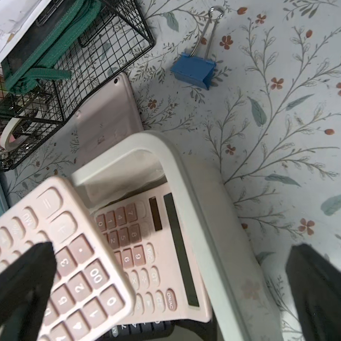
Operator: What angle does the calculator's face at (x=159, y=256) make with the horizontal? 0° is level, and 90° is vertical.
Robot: 1 deg.
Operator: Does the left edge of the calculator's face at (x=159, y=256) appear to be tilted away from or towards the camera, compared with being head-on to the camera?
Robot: Away from the camera.
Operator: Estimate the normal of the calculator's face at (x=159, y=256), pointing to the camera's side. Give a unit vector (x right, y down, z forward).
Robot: (-0.49, 0.04, -0.87)
